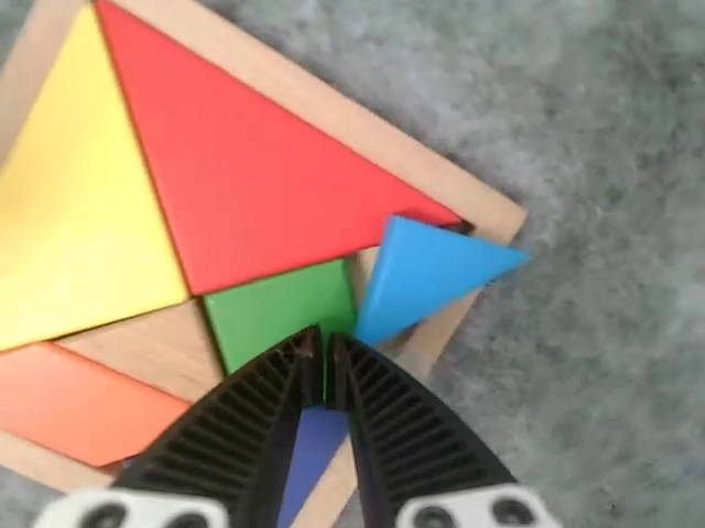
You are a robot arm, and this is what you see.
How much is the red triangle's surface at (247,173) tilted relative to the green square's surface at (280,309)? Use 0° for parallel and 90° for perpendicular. 2°.
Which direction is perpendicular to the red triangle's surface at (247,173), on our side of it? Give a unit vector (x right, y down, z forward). [0.08, 0.19, -0.98]
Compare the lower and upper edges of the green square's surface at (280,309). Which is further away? The lower edge.
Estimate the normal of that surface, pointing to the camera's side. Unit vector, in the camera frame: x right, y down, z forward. [0.10, 0.21, -0.97]
